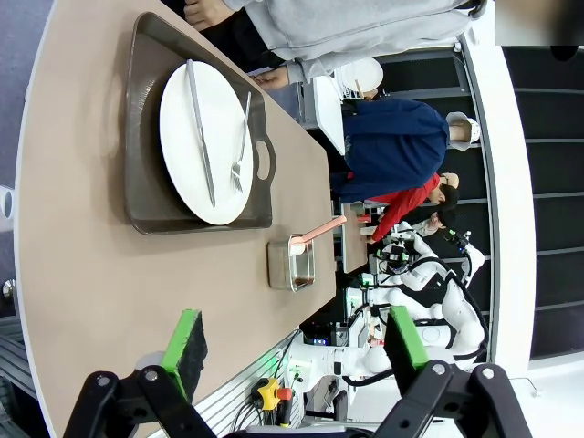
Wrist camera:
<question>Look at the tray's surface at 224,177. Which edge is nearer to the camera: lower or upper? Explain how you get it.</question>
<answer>Normal (right, down, forward): [0.90, -0.08, -0.42]
Result: the lower edge</answer>
